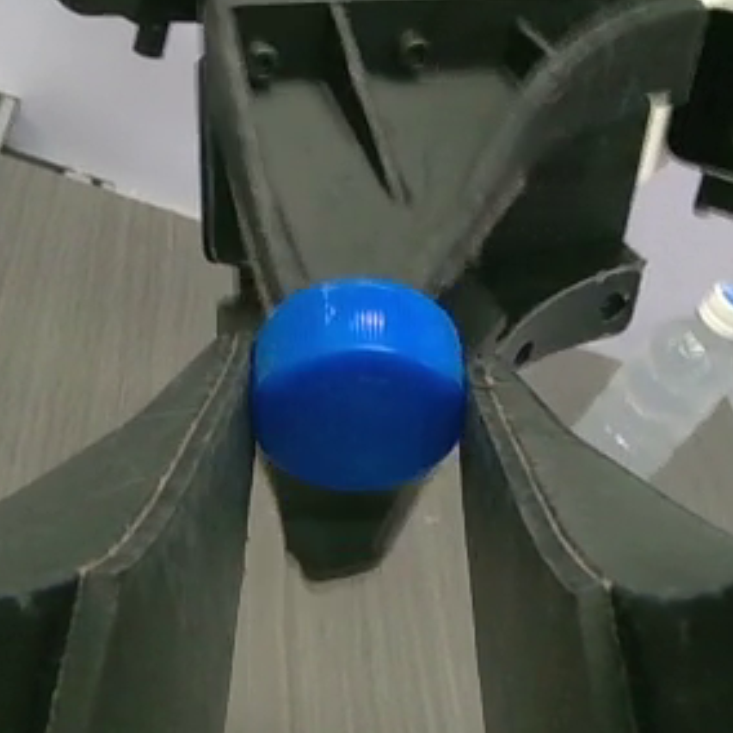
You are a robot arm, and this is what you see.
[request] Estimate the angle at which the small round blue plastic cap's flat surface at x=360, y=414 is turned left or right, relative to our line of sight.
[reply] right by 1 degree
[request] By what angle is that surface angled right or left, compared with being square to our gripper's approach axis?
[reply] right by 2 degrees
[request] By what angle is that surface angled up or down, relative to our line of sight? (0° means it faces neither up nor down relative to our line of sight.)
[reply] down by 43 degrees
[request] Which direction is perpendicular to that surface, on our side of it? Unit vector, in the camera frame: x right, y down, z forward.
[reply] [0.02, 0.65, -0.76]
